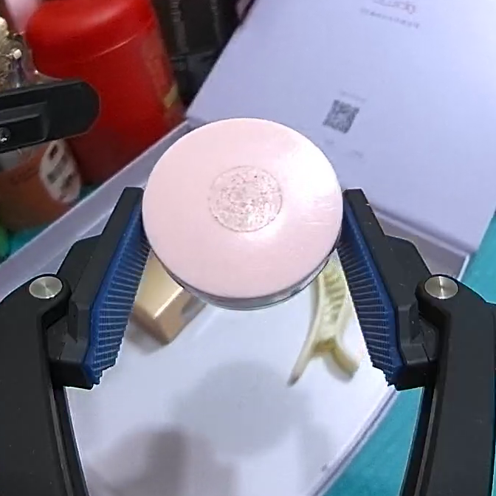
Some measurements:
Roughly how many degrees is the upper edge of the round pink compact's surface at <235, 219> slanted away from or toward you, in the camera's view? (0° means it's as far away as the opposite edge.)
away from me by 18 degrees
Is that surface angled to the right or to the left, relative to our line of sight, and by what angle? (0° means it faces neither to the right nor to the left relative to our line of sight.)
to the left by 3 degrees
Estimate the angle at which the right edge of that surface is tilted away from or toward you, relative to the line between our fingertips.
toward me by 2 degrees
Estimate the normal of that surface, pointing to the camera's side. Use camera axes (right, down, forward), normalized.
x=-0.03, y=-0.25, z=-0.97
